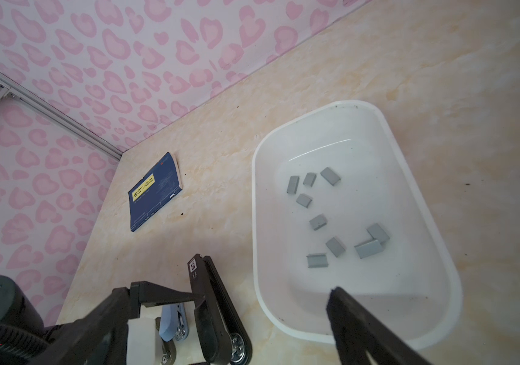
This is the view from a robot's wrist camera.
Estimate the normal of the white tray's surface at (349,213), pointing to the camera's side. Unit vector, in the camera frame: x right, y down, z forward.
[-0.47, -0.45, -0.76]
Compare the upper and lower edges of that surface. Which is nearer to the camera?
lower
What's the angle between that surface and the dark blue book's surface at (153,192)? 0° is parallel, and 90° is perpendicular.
5 degrees
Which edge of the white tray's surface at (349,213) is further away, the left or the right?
left
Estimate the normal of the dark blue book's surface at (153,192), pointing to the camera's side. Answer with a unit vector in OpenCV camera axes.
[-0.41, -0.39, -0.82]
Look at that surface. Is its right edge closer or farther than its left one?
closer
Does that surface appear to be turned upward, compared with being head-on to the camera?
yep
